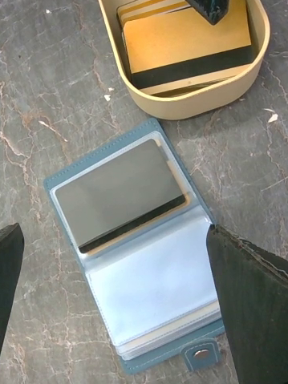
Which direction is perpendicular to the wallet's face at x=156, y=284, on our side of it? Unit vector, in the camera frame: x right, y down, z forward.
(-0.21, -0.24, -0.95)
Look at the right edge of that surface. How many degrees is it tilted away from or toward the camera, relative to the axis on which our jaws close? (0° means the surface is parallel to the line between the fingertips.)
16 degrees toward
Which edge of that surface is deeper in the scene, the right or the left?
left
